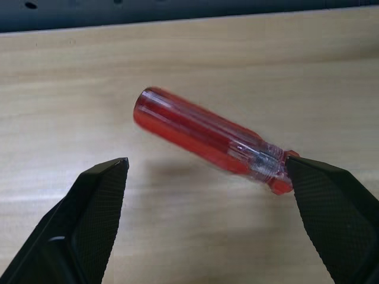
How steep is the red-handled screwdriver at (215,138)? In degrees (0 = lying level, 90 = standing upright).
2 degrees

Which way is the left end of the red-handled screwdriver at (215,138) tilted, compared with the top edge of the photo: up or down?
up

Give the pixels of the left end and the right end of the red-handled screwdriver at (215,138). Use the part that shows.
(137,100) and (296,180)

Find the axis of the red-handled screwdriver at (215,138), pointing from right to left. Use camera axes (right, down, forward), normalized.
x=-0.88, y=-0.45, z=0.15

